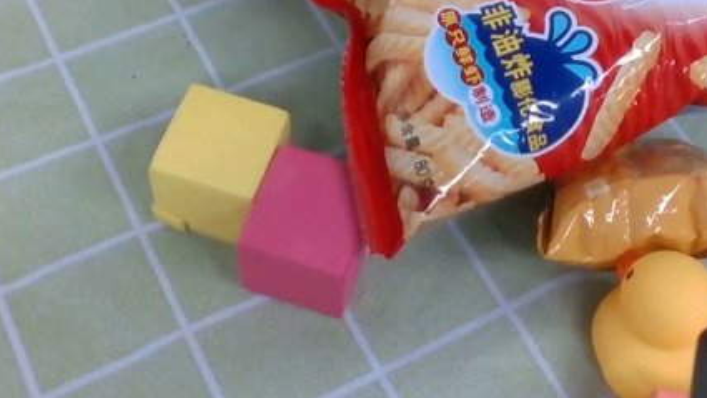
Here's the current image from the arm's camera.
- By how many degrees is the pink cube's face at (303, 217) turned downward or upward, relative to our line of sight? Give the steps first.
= Normal (right, down, forward): (0.01, -0.46, -0.89)
Result: 26° upward
